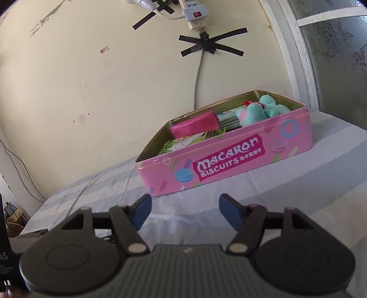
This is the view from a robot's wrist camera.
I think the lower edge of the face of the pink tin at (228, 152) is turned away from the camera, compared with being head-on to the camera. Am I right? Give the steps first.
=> Normal (right, down, forward): [-0.11, 0.42, -0.90]
Result: yep
